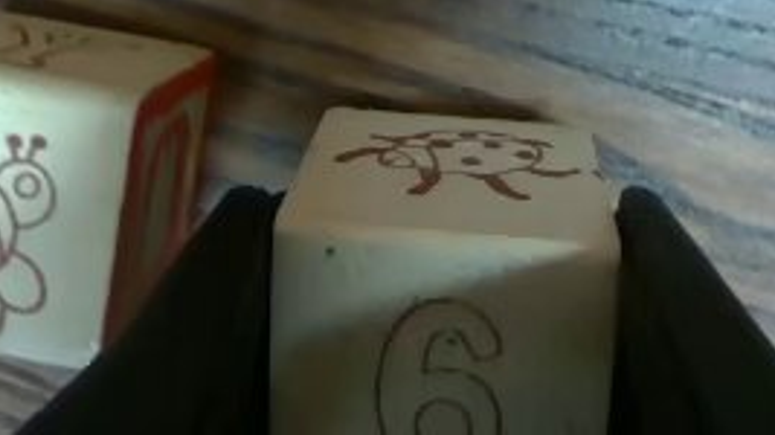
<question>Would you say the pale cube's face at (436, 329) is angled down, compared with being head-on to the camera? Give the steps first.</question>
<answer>Normal (right, down, forward): [-0.08, 0.36, -0.93]
Result: yes</answer>
